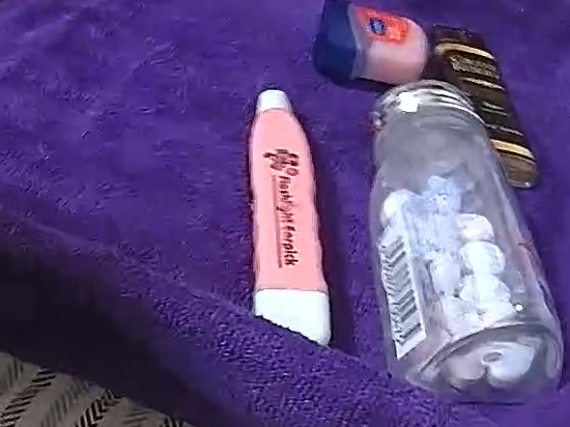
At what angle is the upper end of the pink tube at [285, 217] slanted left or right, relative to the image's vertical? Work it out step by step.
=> Ends: upper [272, 89]; lower [294, 346]
Result: 5 deg left
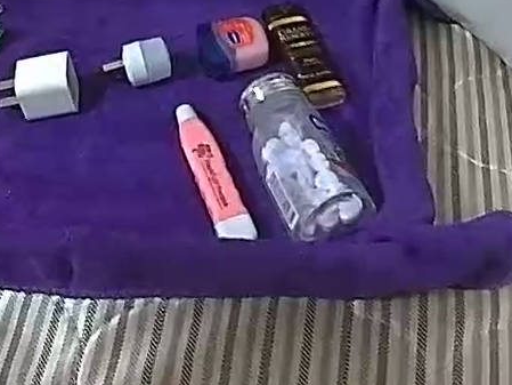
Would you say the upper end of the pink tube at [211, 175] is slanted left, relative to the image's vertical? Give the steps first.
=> Ends: upper [181, 105]; lower [242, 245]
Result: yes
